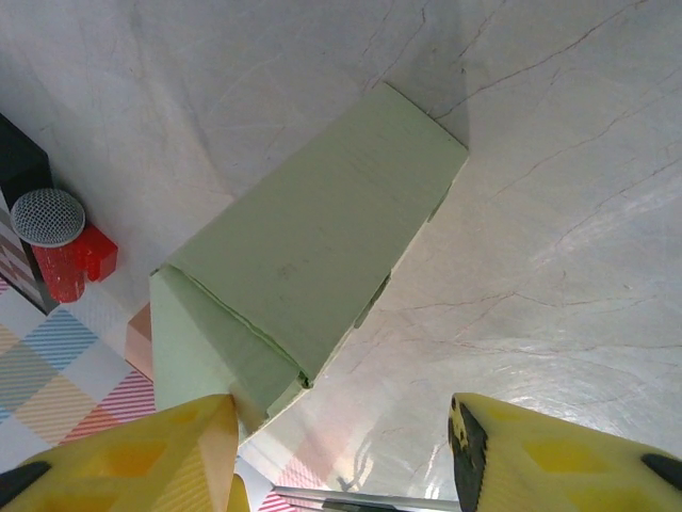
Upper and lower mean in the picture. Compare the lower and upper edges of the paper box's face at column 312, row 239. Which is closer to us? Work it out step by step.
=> Normal (right, down, forward): [0.31, -0.48, -0.82]
Result: The lower edge.
